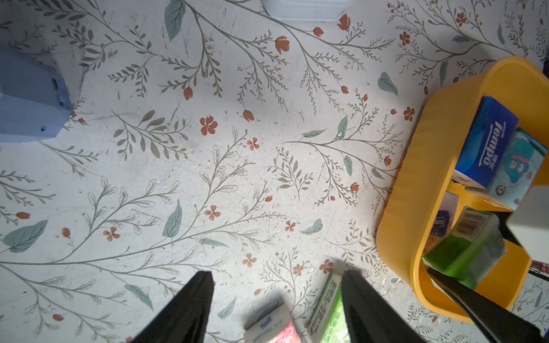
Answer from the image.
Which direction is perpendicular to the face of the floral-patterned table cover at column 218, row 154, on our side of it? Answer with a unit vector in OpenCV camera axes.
x=0.24, y=0.10, z=-0.97
